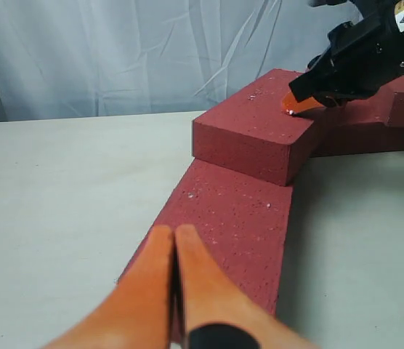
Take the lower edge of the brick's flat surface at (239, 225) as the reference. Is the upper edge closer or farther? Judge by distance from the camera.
Farther.
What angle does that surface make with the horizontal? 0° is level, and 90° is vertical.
2 degrees.
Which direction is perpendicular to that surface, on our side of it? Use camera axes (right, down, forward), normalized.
(0.05, -0.84, -0.54)
